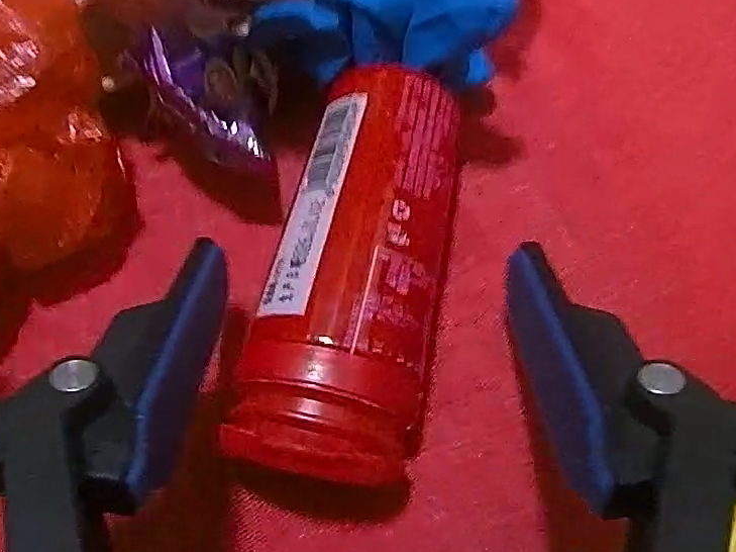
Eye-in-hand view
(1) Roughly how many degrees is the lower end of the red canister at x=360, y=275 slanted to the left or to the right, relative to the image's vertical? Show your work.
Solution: Ends: lower x=317, y=479; upper x=401, y=67
Result: to the left by 12 degrees
